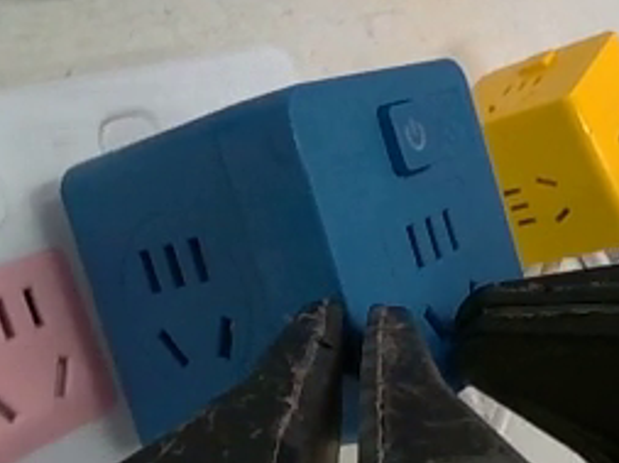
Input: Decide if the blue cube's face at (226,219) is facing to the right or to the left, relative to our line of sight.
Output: To the left.
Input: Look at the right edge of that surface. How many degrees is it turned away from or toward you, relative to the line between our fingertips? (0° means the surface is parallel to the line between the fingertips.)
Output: 30 deg toward me.
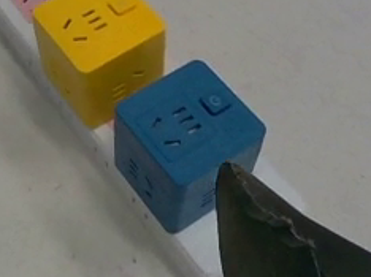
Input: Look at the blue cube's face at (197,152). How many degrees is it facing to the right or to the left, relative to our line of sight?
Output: 6 deg to the right.
